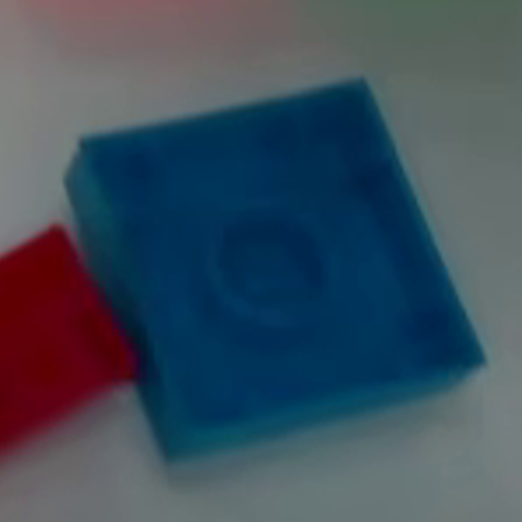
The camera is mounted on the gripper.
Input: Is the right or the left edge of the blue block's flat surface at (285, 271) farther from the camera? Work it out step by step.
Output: Normal (right, down, forward): [0.30, -0.36, -0.88]
Result: the right edge
